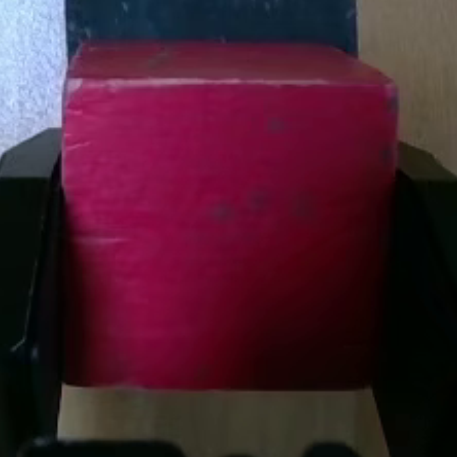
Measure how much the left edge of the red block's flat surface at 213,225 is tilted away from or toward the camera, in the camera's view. toward by 7°
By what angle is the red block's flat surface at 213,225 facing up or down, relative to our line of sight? down by 18°
